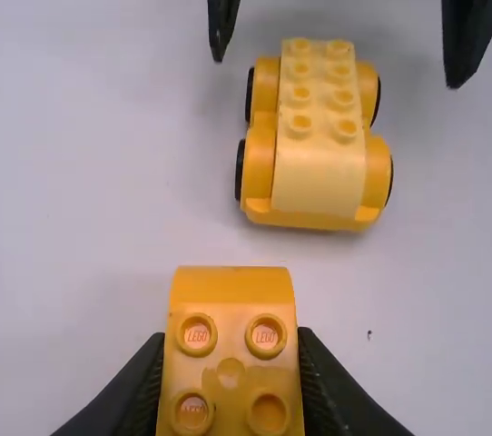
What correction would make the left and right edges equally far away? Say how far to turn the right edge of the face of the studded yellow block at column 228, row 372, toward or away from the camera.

turn it 1° toward the camera

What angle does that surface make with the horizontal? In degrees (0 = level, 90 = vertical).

4°

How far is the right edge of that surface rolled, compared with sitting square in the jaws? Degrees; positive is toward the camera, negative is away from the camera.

-2

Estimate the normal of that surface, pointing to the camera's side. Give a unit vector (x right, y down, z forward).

[0.07, -0.46, -0.89]

